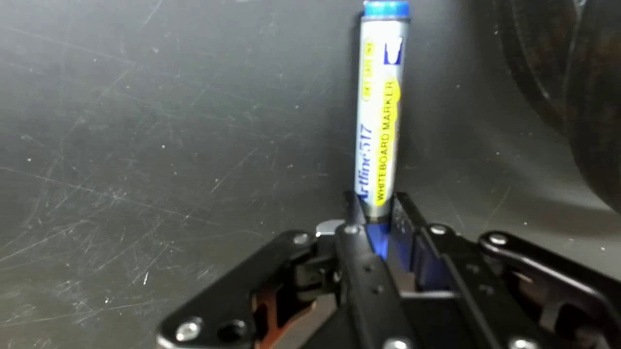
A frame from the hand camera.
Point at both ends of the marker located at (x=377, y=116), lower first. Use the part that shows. (x=372, y=221) and (x=384, y=0)
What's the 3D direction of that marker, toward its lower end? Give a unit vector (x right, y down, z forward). [0.02, 0.92, 0.39]
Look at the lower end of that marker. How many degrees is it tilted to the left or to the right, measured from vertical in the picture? left by 3°
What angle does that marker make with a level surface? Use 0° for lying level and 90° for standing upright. 0°
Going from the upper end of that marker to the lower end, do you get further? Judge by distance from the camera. yes
